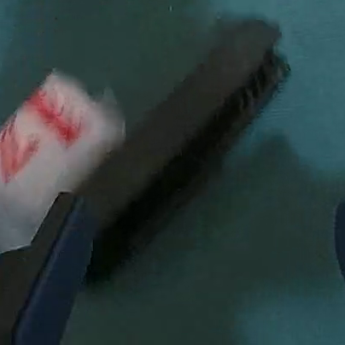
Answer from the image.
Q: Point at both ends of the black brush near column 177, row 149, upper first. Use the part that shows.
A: column 278, row 29 and column 74, row 267
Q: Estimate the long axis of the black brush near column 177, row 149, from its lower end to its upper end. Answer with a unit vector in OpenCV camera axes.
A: x=0.64, y=-0.76, z=0.14
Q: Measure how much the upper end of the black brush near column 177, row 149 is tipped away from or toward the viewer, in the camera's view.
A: 11 degrees away from the viewer
